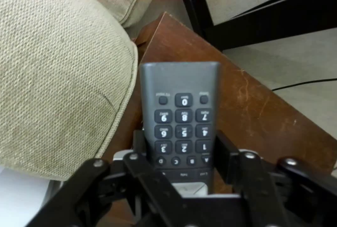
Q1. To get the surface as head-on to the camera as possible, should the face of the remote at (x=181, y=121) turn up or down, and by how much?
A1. turn it 13 degrees up

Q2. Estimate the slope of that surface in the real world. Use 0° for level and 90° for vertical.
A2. 25 degrees

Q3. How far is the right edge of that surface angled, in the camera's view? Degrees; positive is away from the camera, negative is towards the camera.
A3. 8

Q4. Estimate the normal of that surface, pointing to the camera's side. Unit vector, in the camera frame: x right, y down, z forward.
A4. [0.08, 0.19, -0.98]

